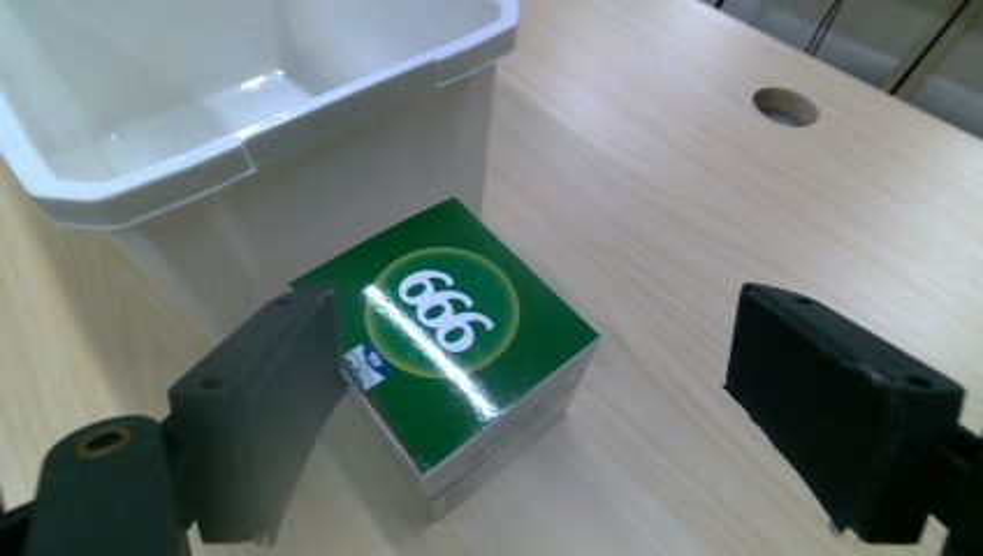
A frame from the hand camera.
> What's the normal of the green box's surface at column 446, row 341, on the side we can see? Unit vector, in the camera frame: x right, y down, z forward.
x=0.04, y=-0.58, z=-0.81
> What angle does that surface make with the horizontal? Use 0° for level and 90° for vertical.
0°
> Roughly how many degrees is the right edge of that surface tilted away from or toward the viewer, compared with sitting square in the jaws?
away by 2°
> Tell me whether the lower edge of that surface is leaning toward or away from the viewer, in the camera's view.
toward
